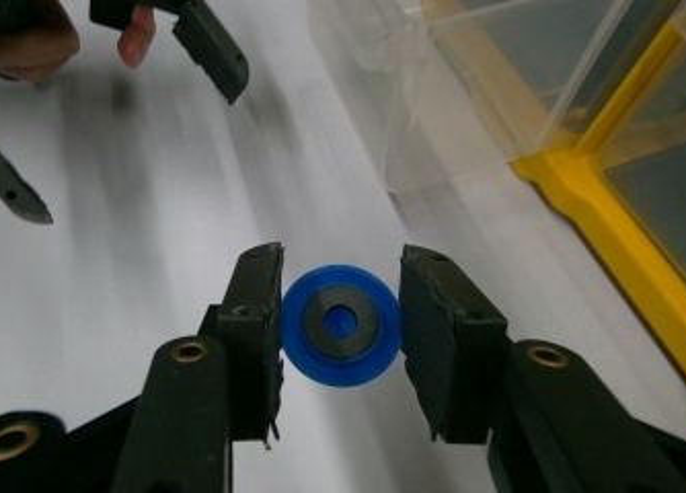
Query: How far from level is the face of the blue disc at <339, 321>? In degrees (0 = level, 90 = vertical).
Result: 8 degrees
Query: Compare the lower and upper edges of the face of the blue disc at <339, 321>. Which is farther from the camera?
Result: upper
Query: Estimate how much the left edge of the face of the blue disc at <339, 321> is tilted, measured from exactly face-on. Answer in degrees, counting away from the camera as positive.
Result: -4
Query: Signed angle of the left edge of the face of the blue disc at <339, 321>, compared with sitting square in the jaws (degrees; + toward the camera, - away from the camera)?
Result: -1
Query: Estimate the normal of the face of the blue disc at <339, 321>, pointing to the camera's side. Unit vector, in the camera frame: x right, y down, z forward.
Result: [0.08, -0.36, -0.93]
